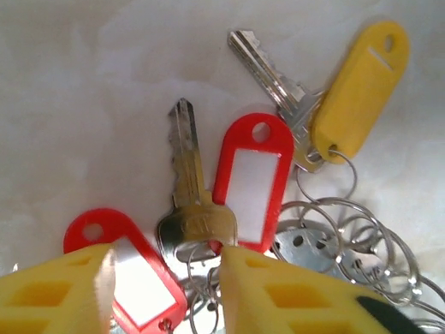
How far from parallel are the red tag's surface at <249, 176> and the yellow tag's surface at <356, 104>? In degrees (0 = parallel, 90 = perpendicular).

6 deg

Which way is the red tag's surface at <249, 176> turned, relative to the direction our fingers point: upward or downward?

up

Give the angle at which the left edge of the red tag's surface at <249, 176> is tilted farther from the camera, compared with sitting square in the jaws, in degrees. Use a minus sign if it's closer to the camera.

-13

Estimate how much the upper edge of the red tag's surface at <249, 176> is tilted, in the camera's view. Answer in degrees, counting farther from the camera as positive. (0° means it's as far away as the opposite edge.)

-20

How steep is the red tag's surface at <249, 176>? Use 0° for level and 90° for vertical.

1 deg

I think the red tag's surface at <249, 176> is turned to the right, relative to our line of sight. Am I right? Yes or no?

yes

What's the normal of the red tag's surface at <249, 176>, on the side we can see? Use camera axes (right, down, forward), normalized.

[0.38, 0.29, -0.88]

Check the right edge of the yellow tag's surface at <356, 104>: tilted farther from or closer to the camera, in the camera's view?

farther

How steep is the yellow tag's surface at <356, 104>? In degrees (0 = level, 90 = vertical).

5 deg

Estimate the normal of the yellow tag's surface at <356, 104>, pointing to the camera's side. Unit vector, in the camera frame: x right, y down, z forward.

[0.46, 0.28, -0.84]

